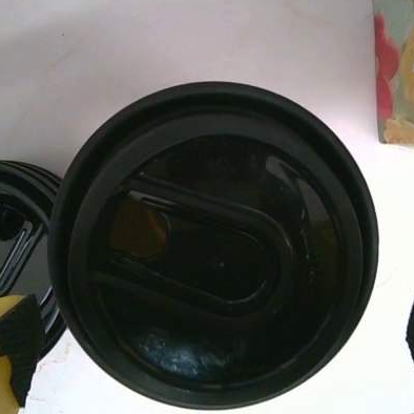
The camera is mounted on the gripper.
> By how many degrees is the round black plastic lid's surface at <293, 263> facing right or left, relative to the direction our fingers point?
6 degrees right
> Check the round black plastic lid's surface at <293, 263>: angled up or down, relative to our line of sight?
down
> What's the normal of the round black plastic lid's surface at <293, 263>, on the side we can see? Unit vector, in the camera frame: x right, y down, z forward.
[0.06, 0.19, -0.98]
